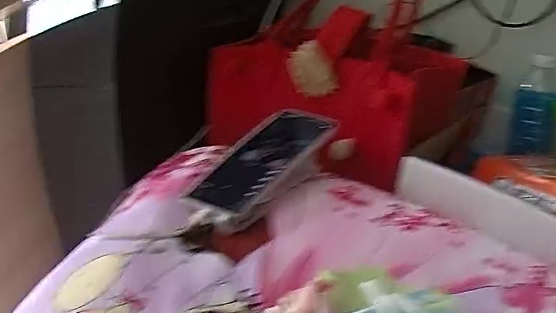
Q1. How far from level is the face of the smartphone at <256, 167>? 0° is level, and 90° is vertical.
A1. 13°

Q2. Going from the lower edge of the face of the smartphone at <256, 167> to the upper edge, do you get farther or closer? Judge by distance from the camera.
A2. farther

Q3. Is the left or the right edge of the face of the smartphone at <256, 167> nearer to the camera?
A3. the right edge

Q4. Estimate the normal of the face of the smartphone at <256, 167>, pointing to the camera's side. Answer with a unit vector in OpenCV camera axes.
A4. x=-0.12, y=-0.79, z=-0.60

